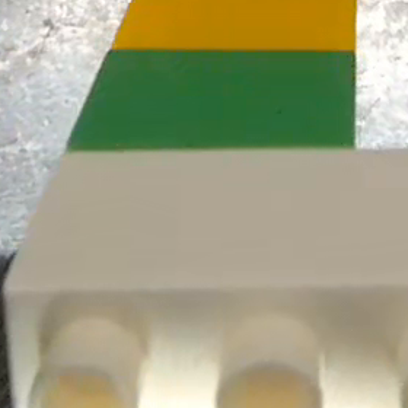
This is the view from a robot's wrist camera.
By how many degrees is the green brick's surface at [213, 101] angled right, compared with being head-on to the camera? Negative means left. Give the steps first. Normal (right, down, forward): (-0.03, -0.78, -0.62)
Result: -2
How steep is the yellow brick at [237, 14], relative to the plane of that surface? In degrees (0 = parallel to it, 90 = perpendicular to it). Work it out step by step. Ends: right [357, 14]; left [113, 13]
Axis, left to right (right, down, forward): (1.00, 0.02, -0.08)
Other normal: (-0.03, -0.78, -0.62)
Result: 0 degrees
